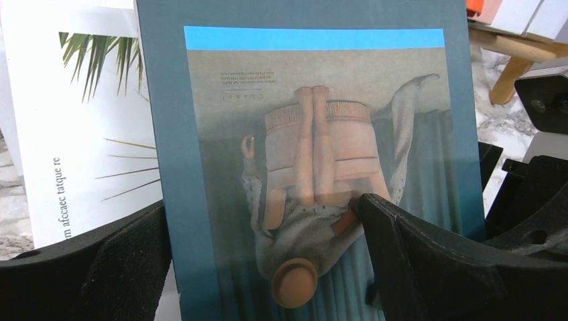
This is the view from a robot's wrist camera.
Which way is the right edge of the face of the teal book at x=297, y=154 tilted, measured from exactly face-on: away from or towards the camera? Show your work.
Normal (right, down, forward): (0.30, -0.05, -0.95)
Result: Away.
